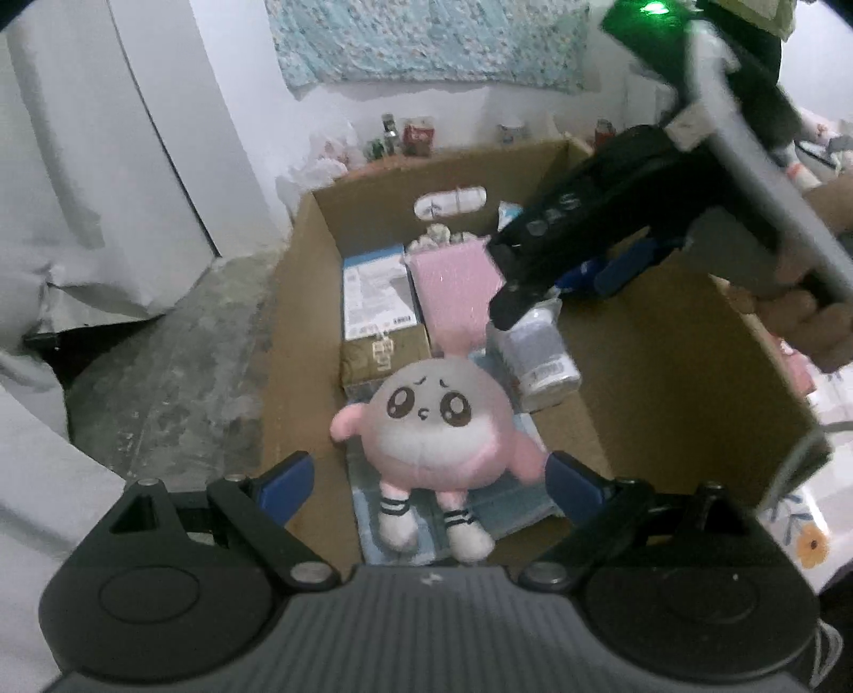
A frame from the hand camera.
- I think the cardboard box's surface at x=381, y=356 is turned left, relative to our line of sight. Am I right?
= Yes
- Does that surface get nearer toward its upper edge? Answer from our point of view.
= No
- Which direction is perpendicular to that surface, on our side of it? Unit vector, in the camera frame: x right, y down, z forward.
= x=-0.18, y=-0.64, z=-0.75
